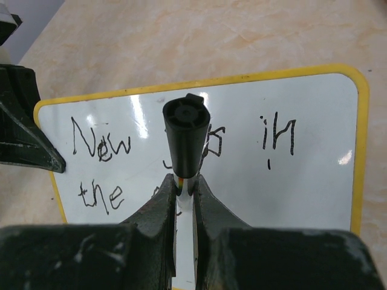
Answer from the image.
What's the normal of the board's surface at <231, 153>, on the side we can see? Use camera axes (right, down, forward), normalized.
x=-0.36, y=0.25, z=-0.90
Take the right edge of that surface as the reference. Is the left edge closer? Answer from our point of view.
No
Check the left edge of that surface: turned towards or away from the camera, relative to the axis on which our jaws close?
Away
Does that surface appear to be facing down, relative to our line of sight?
Yes
